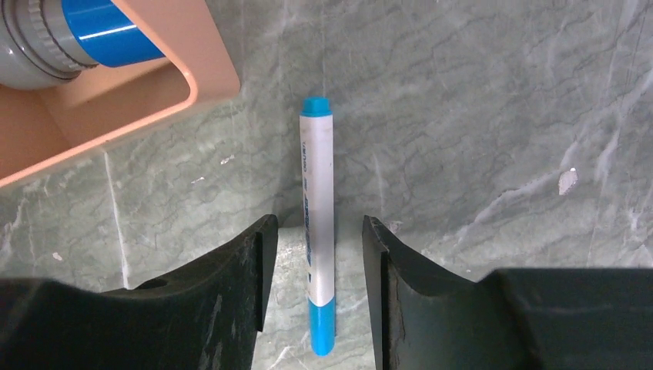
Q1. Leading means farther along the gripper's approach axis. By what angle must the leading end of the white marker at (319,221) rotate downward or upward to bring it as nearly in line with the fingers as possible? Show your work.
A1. Ends: upper (315,97); lower (322,355)
Axis, lower to upper (right, down, forward): (-0.02, -0.95, -0.30)
Fingers: (0.02, -0.77, 0.64)
Result: Turn it downward by 57 deg

